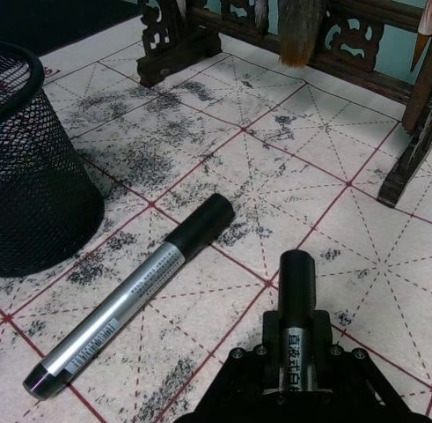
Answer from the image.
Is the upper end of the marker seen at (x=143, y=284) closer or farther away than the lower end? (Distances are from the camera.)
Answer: Farther away
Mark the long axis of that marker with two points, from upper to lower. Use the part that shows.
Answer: (x=226, y=199) and (x=32, y=395)
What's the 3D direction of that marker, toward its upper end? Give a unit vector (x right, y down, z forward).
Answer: (0.63, -0.64, 0.43)
